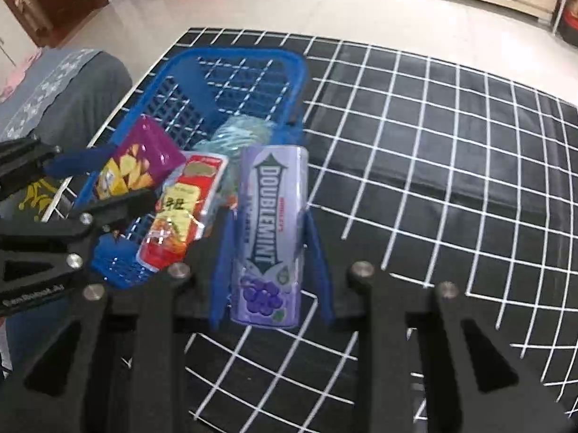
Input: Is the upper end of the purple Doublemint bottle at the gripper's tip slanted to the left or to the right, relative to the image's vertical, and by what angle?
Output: right by 3°
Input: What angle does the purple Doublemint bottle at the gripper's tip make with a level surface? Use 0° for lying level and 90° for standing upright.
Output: 19°
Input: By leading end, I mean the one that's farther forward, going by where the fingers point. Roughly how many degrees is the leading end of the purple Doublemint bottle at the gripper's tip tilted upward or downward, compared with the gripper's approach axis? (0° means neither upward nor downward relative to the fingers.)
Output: up by 60°
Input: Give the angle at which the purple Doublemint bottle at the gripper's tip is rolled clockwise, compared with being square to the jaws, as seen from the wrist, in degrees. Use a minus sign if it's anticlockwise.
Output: 3
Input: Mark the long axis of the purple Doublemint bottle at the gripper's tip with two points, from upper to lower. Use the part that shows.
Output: x=274, y=144 and x=264, y=328
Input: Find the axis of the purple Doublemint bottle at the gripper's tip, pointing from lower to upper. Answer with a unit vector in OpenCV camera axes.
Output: (0.04, -1.00, 0.00)
